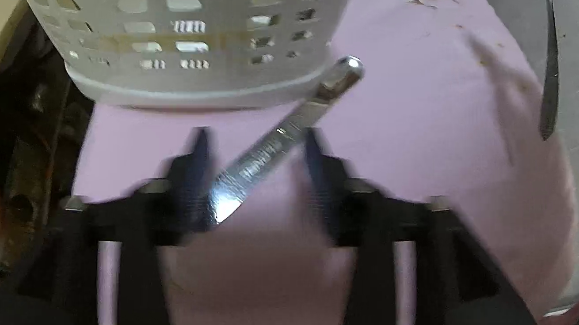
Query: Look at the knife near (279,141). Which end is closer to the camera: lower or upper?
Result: Lower.
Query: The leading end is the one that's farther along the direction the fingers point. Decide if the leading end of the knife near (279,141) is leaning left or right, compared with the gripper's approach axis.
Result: Right.
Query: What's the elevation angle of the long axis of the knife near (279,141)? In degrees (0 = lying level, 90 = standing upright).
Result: 2°.
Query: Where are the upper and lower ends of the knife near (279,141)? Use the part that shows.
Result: (356,57) and (196,219)
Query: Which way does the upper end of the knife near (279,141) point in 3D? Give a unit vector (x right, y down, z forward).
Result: x=0.63, y=-0.69, z=0.36
